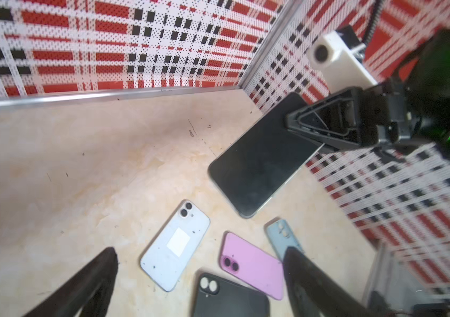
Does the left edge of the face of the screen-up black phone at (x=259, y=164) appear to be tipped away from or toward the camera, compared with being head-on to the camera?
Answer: toward
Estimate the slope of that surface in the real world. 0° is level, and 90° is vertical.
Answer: 32°
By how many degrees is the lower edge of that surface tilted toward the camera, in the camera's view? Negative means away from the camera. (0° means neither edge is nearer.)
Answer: 11
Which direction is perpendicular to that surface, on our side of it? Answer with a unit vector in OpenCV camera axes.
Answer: x=0.15, y=-0.22, z=-0.97
